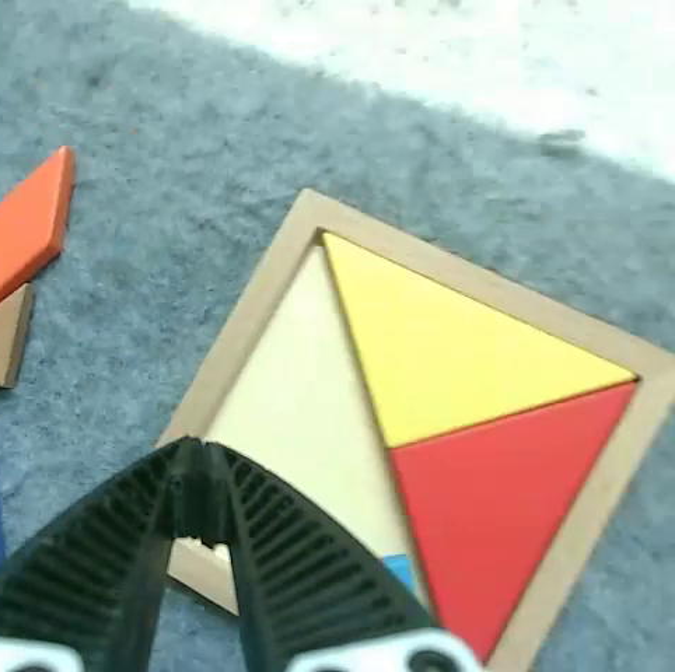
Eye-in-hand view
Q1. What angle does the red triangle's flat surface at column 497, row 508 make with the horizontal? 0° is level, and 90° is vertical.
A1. 1 deg.

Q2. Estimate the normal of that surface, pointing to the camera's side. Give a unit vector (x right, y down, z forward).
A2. x=-0.03, y=-0.14, z=-0.99

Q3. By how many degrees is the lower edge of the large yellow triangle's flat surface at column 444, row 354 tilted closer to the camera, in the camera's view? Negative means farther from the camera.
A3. 7

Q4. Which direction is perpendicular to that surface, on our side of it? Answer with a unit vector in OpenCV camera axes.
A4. x=-0.04, y=-0.15, z=-0.99

